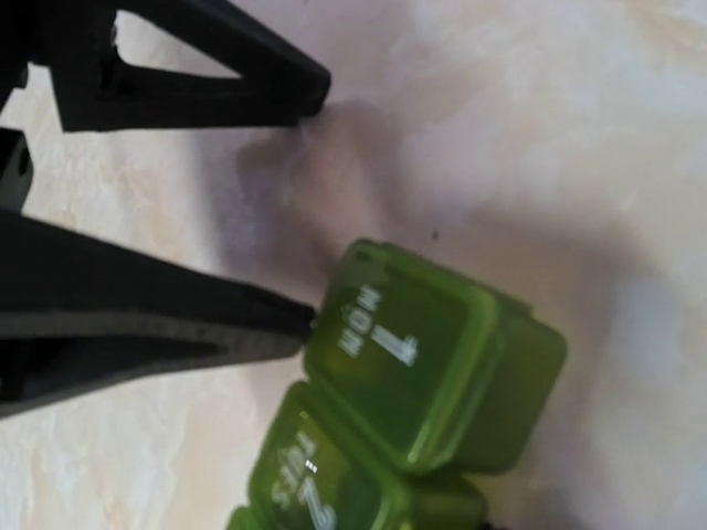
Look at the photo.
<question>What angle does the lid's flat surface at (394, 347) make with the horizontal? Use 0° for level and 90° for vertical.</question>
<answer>19 degrees.</answer>
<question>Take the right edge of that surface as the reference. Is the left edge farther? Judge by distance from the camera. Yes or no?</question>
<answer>Yes.</answer>
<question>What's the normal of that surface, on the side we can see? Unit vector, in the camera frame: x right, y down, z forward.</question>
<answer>[-0.77, -0.31, -0.56]</answer>
